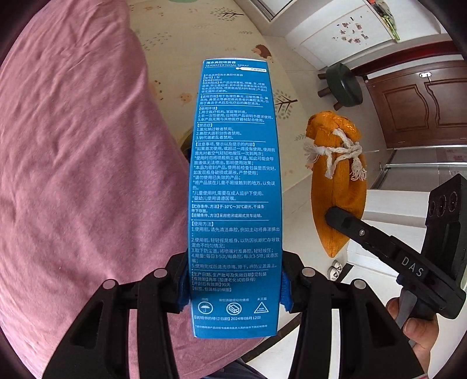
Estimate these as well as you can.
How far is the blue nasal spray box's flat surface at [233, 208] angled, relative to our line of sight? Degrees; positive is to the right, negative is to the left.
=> 3
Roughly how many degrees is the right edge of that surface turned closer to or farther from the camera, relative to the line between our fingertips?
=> 2° farther from the camera
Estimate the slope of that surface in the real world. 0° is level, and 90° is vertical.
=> 24°
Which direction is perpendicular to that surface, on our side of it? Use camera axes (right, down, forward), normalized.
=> (0.05, -0.18, -0.98)
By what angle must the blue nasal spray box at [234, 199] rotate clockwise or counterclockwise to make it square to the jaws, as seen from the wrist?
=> 0°
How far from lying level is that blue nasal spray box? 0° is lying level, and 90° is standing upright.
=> 7°
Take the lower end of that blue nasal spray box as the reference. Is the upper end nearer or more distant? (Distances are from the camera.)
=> more distant
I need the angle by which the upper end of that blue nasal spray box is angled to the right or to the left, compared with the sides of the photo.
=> 0°
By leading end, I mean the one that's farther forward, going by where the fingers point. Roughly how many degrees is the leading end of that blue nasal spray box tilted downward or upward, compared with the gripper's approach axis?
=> 66° upward
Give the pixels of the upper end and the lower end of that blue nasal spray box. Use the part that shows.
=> [235, 58] and [233, 339]
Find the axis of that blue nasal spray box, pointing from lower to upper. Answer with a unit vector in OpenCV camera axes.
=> (0.01, -0.98, 0.18)
